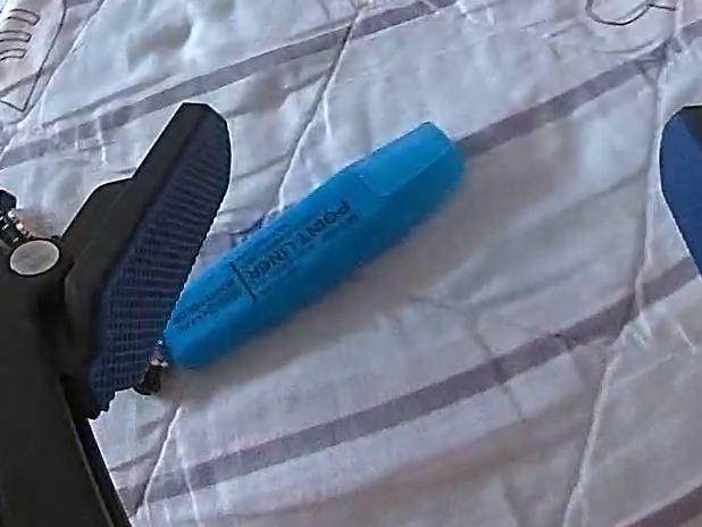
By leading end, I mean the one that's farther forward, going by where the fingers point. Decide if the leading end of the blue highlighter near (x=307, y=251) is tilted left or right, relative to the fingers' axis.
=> Right
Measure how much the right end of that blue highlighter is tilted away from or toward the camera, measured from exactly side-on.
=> 1° away
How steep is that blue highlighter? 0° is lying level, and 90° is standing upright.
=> 1°
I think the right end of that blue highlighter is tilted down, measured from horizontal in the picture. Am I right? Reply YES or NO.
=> NO
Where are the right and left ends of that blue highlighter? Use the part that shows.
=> (x=454, y=143) and (x=158, y=350)
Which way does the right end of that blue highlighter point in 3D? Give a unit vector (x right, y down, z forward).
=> x=0.79, y=-0.61, z=0.06
